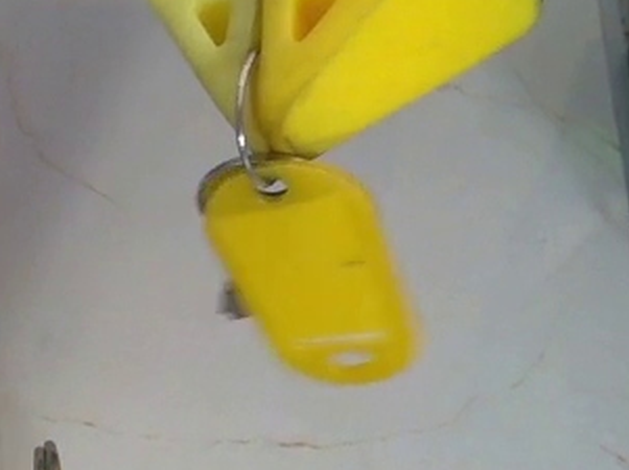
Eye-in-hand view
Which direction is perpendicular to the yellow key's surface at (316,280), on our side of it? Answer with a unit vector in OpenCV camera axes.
(-0.11, 0.26, -0.96)
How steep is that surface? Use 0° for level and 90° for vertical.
63°.
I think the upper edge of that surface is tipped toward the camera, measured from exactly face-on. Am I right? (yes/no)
Yes.
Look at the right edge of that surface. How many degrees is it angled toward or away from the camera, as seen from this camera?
Toward by 7°.
